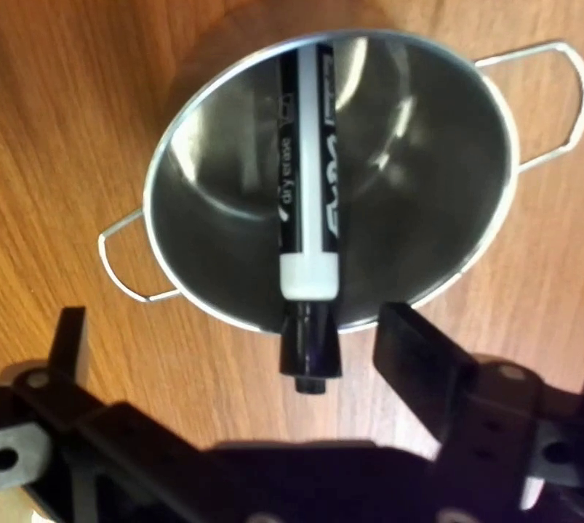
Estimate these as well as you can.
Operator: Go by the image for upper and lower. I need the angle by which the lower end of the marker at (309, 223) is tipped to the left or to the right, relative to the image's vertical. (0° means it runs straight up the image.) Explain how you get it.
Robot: Ends: lower (312, 393); upper (307, 45)
Result: To the right by 1 degree
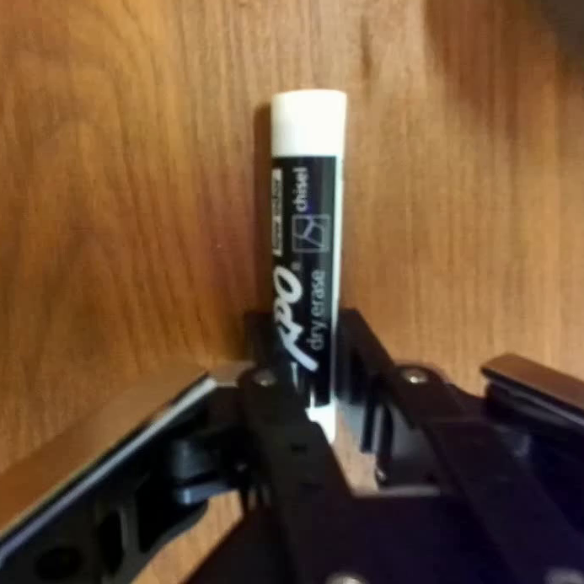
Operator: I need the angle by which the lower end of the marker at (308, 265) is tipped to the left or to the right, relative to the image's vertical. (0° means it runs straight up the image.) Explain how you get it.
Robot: Ends: lower (310, 438); upper (305, 90)
Result: To the right by 1 degree
